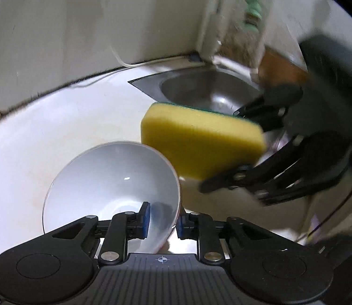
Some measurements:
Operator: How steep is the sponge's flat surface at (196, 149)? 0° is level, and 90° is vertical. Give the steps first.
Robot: Normal (right, down, forward): x=-0.25, y=0.67, z=-0.70
Up: x=0.19, y=-0.65, z=-0.74
Result: 88 degrees
